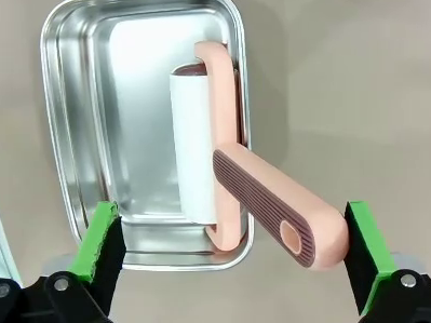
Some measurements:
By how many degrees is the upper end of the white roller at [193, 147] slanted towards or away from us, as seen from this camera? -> 14 degrees towards us.
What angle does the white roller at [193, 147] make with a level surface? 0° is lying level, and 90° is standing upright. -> 3 degrees.
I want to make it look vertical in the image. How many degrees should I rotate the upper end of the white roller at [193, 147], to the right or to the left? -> Turn it 5 degrees to the right.
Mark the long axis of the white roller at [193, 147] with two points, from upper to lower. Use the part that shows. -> [186, 69] and [201, 225]
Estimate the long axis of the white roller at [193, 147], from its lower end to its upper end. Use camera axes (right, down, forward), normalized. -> x=-0.08, y=-0.96, z=-0.27
